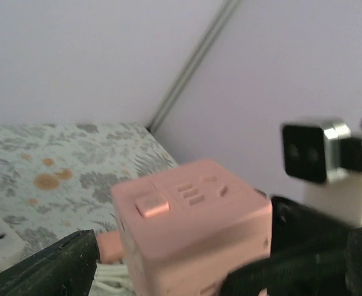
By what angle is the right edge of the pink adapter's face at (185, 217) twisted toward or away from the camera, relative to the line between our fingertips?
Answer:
toward the camera by 1 degree
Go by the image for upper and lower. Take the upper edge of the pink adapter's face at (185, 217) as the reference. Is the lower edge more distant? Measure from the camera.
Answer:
no
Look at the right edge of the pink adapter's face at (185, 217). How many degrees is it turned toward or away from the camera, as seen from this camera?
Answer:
toward the camera by 8 degrees
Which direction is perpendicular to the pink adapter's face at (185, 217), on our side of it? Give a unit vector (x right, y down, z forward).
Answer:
x=-0.10, y=-0.88, z=-0.47
